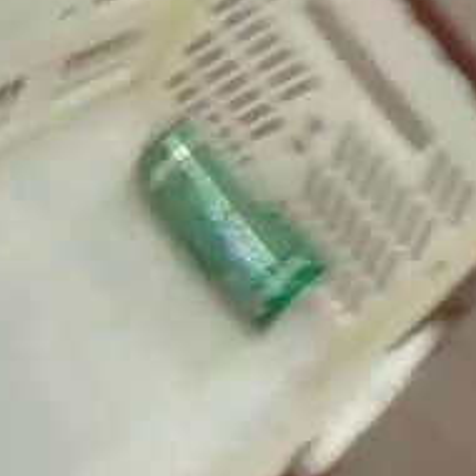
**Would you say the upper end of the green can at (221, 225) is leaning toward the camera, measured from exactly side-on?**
no

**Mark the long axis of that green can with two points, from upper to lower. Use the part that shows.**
(148, 144) and (297, 304)

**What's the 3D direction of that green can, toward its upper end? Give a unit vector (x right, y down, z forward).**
[-0.70, -0.71, 0.13]

